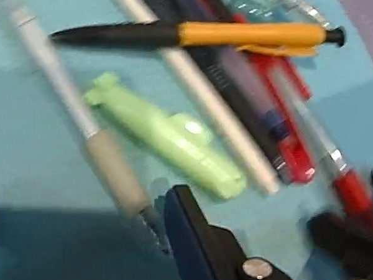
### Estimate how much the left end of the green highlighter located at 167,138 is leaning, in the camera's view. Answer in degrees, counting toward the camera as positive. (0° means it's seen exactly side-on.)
0

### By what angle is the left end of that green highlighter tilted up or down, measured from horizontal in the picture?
35° up

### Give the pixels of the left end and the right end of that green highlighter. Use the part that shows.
89,83 and 244,192

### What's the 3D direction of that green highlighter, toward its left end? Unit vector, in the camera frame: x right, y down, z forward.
(-0.82, -0.57, -0.05)

